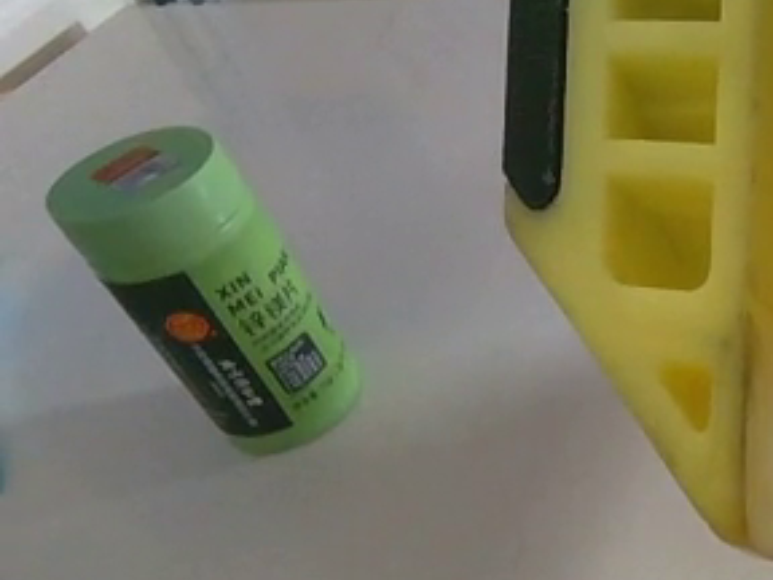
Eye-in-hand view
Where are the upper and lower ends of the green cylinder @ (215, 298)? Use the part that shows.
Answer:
(107, 144) and (314, 439)
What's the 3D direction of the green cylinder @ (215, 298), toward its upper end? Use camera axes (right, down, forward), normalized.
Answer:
(-0.39, -0.76, -0.53)
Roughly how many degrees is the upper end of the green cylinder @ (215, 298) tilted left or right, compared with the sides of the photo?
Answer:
left by 35°
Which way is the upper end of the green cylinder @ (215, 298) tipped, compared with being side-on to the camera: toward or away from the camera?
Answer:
toward the camera
